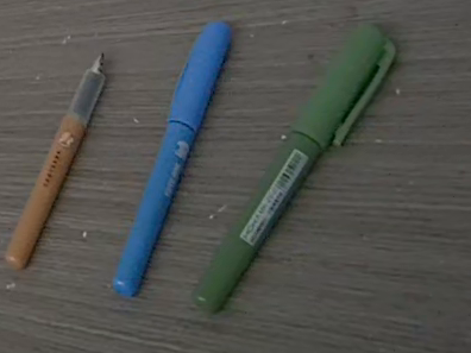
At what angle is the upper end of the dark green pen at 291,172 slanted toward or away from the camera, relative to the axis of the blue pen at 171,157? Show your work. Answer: Ends: upper 386,31; lower 200,306
Axis, lower to upper (right, down, forward): [0.53, -0.79, 0.32]
Other ends: upper 219,21; lower 123,295
Other axis, lower to upper: [0.30, -0.85, 0.43]
Result: Toward by 7 degrees
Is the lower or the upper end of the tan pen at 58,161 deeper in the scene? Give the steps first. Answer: Ends: upper 104,58; lower 12,266
Axis, lower to upper (right, down, forward): [0.31, -0.84, 0.45]
Result: Upper
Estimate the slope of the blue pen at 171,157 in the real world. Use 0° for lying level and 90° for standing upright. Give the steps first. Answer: Ends: upper 219,21; lower 123,295
Axis, lower to upper (right, down, forward): [0.30, -0.85, 0.43]
Up: [-0.33, -0.54, -0.77]
Result: 2 degrees
